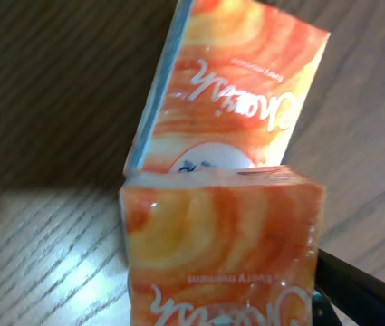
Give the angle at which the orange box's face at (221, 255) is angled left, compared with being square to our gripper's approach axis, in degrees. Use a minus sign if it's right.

2

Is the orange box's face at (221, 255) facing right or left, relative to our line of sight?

right

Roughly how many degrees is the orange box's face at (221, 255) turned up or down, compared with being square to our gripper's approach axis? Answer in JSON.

{"direction": "up", "degrees": 17}

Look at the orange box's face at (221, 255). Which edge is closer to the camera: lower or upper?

upper

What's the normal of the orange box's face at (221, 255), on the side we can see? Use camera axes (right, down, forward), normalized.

(0.16, 0.13, -0.98)

